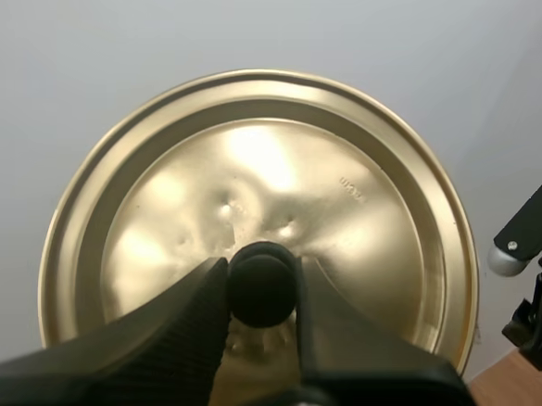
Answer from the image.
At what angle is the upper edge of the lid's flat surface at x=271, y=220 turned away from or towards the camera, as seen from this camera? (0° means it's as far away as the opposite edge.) away from the camera by 1 degree
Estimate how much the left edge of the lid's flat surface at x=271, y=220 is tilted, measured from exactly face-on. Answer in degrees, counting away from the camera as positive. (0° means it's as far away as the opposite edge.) 5
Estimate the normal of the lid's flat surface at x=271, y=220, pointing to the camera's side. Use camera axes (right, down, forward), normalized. [-0.09, -0.06, -0.99]
